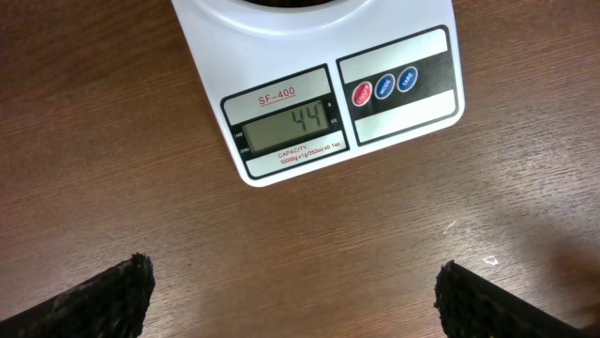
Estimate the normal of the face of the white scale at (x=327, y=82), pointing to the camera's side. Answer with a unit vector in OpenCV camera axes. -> [0.06, 0.31, -0.95]
